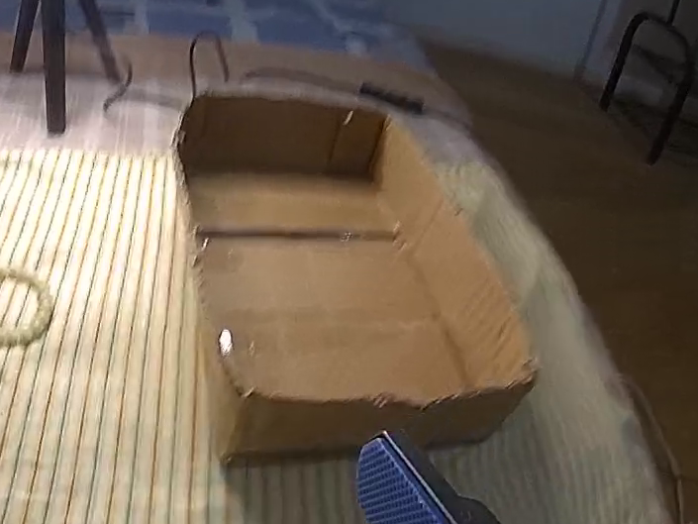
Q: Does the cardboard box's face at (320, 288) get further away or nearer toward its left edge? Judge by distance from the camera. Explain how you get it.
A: Normal (right, down, forward): [0.29, -0.72, -0.63]
Result: nearer
